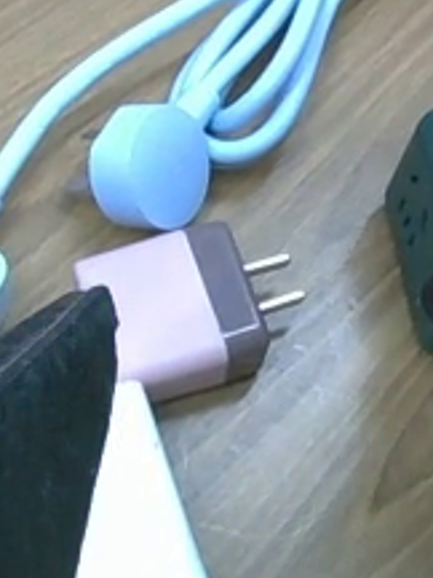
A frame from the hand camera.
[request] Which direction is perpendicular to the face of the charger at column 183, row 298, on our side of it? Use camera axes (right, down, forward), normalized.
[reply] [0.07, -0.39, -0.92]
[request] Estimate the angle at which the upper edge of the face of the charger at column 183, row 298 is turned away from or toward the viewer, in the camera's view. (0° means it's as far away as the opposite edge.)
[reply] Away by 22°.
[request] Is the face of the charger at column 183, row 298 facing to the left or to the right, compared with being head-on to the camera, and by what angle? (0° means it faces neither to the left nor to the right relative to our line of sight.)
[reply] Right by 2°.
